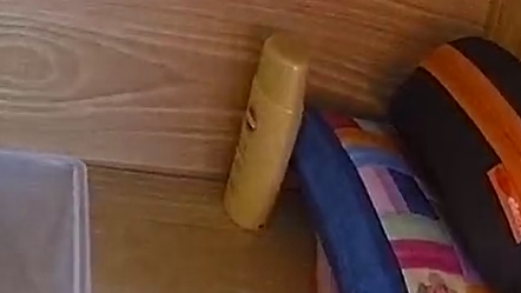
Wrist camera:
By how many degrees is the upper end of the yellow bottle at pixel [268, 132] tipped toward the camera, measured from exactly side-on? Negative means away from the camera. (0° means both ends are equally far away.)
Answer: 25
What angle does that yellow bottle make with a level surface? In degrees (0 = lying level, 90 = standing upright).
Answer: 89°
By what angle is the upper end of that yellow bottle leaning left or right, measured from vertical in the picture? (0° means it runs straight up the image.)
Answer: 14° right
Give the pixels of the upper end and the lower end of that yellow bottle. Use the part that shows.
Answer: [290, 36] and [241, 226]
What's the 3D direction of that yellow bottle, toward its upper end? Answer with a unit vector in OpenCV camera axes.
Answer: [0.25, -0.86, -0.43]
